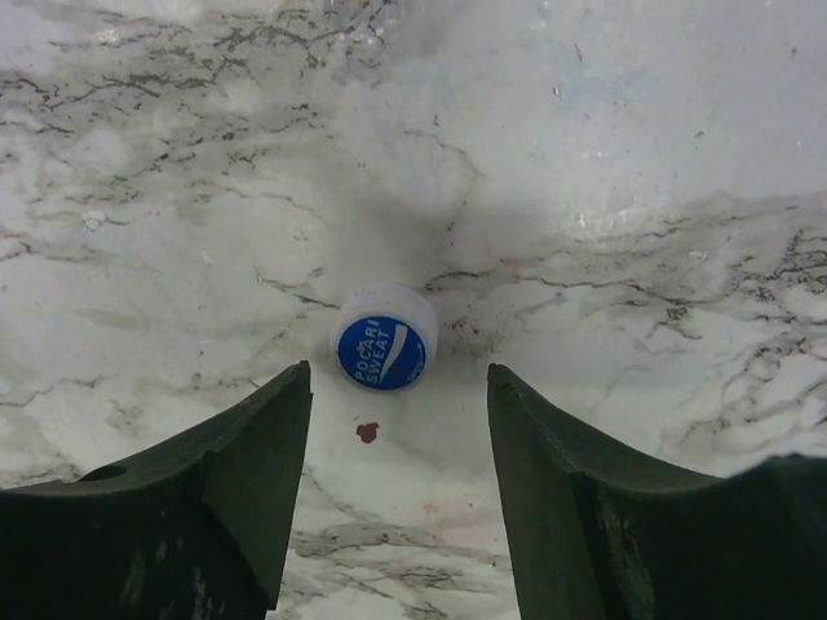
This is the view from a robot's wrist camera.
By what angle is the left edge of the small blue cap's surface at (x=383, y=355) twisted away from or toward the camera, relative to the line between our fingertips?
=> 3 deg away
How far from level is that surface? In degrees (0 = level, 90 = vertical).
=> 2 deg
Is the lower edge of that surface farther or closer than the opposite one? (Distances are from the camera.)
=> farther
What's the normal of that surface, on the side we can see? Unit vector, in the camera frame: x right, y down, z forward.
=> (-0.07, 0.44, -0.90)
